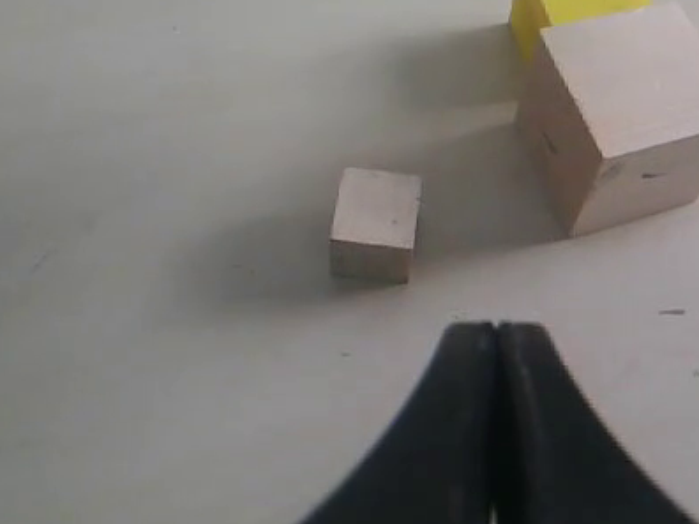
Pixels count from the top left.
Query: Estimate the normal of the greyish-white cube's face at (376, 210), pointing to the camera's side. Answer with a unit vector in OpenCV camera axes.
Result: [-0.02, -0.43, -0.90]
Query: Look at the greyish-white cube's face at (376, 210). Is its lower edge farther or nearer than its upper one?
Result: Nearer
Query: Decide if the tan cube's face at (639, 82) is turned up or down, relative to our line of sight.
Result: Up
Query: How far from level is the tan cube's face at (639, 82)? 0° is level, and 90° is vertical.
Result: 1 deg
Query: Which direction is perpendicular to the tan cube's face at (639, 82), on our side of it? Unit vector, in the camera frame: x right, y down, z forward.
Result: [-0.01, -0.44, -0.90]
